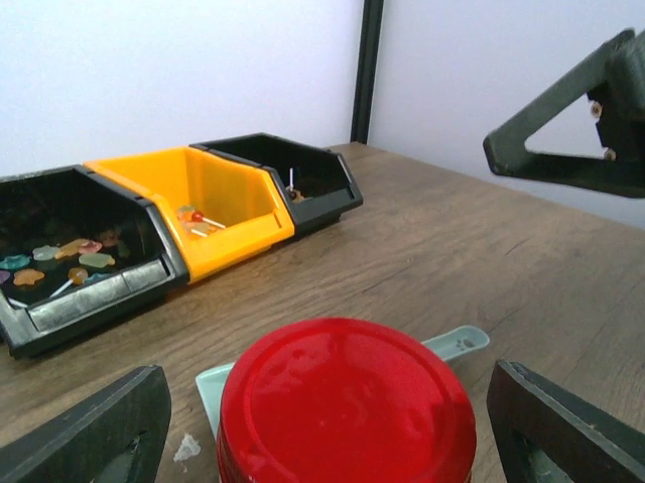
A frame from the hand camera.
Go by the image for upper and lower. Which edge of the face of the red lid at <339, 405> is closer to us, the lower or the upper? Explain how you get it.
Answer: Normal (right, down, forward): (0.08, -0.88, -0.48)
Result: The lower edge
